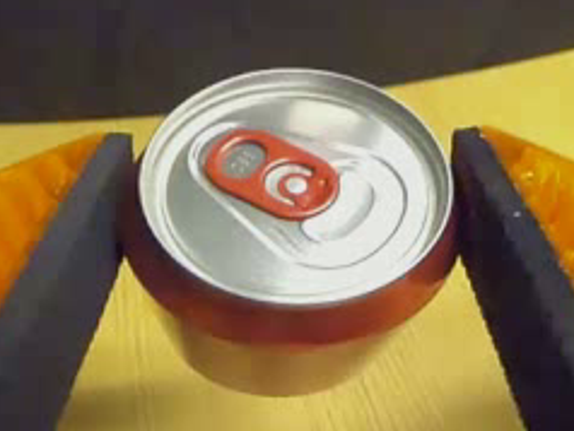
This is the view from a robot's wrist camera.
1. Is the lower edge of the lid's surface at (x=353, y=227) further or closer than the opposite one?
closer
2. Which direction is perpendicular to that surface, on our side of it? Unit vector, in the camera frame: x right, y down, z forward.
(0.06, -0.22, -0.97)
